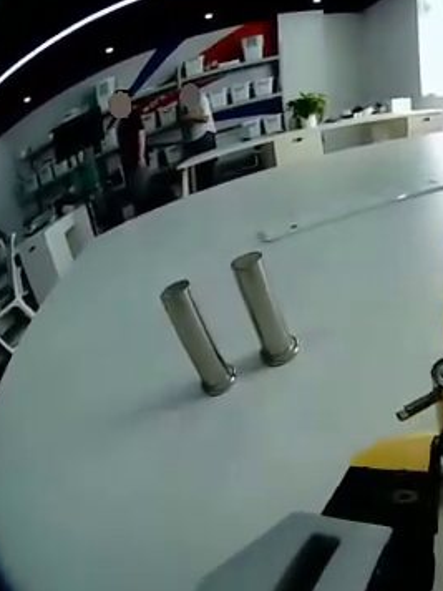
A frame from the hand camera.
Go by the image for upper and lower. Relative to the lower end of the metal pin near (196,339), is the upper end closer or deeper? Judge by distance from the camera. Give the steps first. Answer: Ends: upper (170,285); lower (225,391)
Axis, lower to upper (right, down, forward): [-0.37, -0.84, -0.39]
Result: closer
